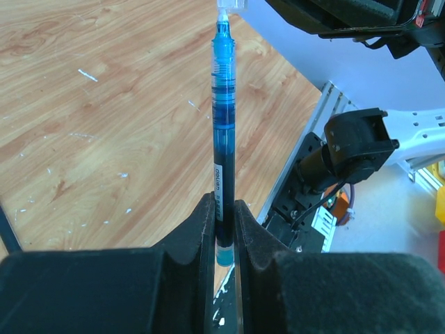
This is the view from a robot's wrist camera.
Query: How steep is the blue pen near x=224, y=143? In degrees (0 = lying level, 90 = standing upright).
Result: 43 degrees
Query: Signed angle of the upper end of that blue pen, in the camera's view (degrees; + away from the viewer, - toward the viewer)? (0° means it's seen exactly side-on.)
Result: -20
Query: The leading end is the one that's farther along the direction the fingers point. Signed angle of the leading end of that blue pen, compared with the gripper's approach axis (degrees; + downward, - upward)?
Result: -62
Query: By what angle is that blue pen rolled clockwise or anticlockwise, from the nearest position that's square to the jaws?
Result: Anticlockwise by 1 degree
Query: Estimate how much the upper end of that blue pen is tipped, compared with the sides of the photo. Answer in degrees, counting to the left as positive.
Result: 0
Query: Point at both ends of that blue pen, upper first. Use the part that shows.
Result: x=224, y=10 and x=224, y=266
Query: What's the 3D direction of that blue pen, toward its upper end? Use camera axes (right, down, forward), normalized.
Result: (0.00, -0.93, -0.37)
